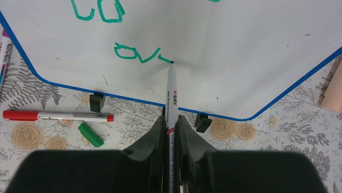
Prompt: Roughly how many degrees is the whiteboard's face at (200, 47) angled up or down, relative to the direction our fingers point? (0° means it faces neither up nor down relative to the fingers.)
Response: 0 degrees

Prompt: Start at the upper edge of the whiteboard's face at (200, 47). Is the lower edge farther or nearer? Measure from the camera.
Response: Farther

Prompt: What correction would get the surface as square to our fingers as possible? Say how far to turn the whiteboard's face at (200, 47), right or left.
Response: Turn it 10 degrees right

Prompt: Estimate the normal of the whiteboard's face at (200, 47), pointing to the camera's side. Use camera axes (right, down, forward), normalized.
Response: [-0.18, 0.76, -0.63]

